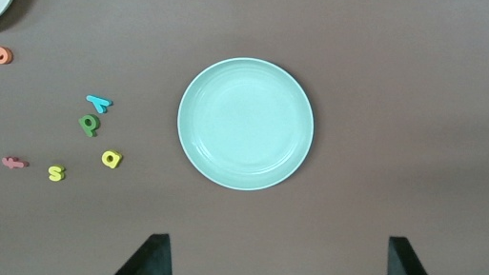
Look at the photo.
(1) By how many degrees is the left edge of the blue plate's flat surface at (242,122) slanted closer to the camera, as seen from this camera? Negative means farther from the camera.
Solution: -10
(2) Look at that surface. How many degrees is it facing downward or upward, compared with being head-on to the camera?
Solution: 12° down.
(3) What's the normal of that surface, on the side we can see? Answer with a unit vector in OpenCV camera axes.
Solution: x=-0.17, y=0.24, z=-0.96
